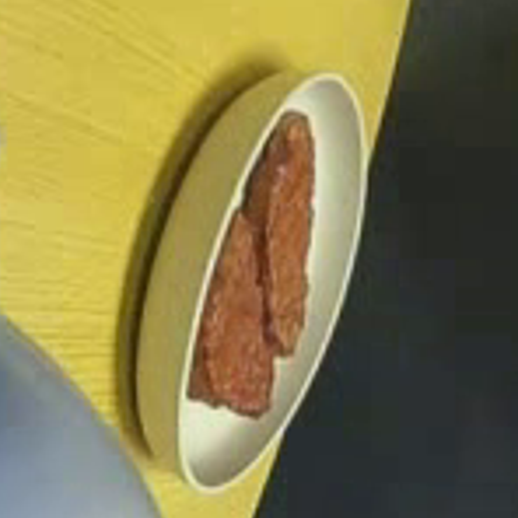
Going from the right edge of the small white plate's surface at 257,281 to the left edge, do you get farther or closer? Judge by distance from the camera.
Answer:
closer
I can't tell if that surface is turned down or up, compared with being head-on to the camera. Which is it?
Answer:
down
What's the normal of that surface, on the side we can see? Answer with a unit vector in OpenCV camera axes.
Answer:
(0.93, 0.18, -0.32)
